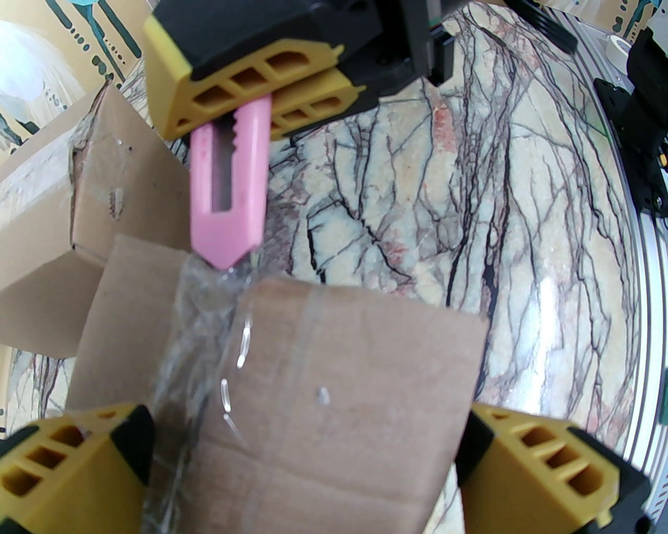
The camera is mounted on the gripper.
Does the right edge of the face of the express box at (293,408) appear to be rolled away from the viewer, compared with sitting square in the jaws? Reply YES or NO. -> NO
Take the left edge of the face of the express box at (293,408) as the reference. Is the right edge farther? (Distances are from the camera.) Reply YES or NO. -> NO
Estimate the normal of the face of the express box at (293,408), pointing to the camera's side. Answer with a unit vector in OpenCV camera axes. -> (-0.17, -0.37, -0.91)
